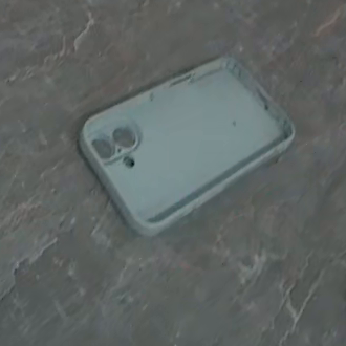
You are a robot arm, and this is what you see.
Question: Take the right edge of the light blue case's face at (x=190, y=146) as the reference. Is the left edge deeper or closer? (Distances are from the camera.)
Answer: closer

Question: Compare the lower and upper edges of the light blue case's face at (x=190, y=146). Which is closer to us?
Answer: lower

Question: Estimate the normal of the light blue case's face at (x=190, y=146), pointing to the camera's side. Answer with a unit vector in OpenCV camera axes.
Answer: (0.34, -0.58, -0.74)

